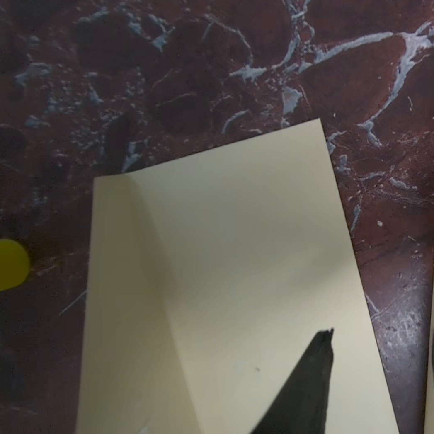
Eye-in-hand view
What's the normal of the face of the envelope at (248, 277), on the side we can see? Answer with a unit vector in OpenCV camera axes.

x=-0.50, y=0.15, z=-0.85

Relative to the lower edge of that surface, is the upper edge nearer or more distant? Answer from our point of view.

nearer

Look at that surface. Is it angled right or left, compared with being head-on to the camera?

left

